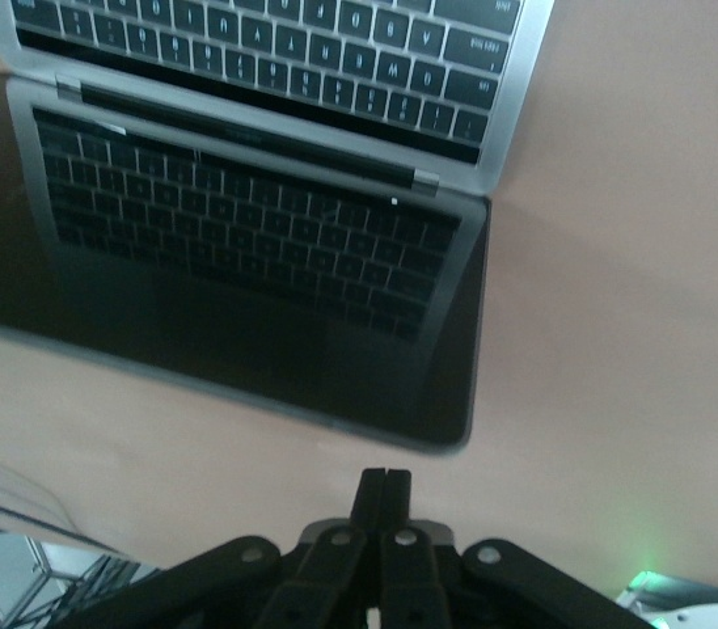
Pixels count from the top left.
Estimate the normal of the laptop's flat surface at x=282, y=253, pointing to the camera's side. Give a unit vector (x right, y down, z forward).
[0.10, -0.78, -0.62]
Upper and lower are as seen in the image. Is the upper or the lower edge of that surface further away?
The upper edge
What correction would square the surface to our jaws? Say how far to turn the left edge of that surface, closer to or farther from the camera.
Turn it farther from the camera by 10°
